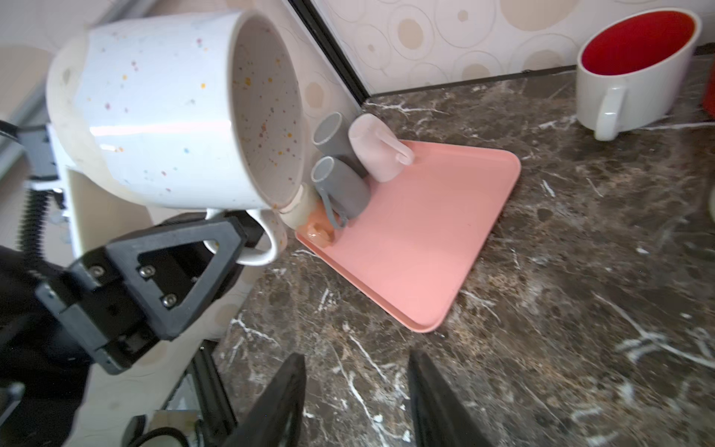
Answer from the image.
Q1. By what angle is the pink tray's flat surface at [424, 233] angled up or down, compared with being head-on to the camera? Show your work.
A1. Normal (right, down, forward): (-0.57, -0.47, -0.68)
Result: up by 28°

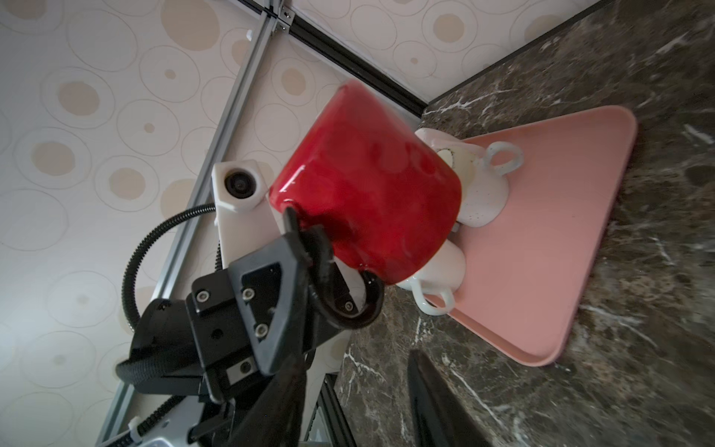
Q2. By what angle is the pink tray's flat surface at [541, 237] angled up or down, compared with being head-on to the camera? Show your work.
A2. Normal (right, down, forward): (-0.88, -0.33, -0.35)
Result: up by 20°

